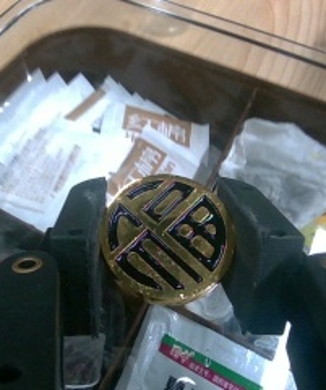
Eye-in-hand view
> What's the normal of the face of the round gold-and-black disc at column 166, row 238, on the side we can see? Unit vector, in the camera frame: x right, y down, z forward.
x=-0.01, y=-0.45, z=-0.89
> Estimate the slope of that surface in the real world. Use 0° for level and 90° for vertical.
6 degrees
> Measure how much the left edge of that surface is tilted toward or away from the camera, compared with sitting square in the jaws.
6 degrees away from the camera
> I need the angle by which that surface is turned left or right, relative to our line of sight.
0 degrees
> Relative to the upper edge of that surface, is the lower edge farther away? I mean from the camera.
no
